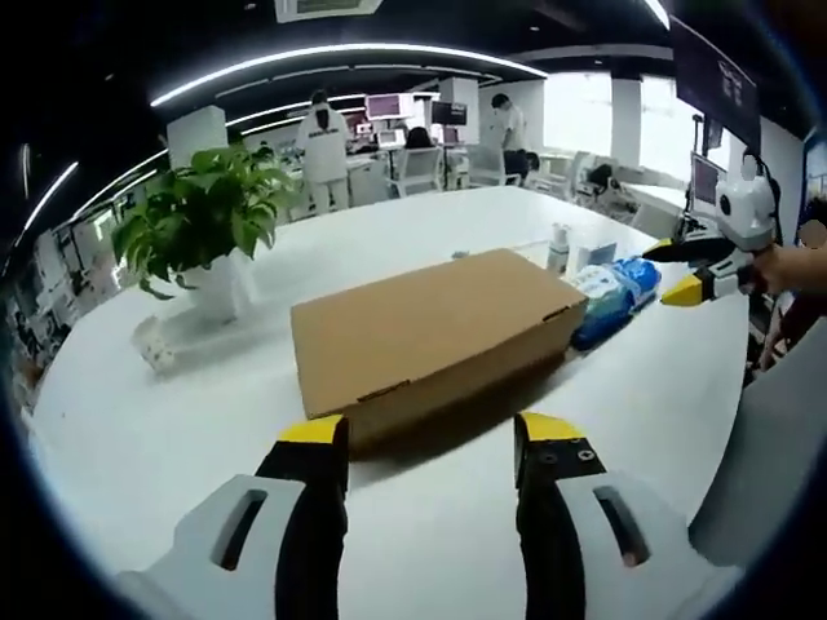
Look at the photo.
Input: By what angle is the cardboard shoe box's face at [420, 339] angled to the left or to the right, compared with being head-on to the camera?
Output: To the left by 5°
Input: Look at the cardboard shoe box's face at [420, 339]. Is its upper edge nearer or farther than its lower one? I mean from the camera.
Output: Farther
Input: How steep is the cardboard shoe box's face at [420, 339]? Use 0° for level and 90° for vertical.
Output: 1°
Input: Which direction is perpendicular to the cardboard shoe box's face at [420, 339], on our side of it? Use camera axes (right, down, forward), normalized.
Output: (-0.08, -0.79, -0.61)
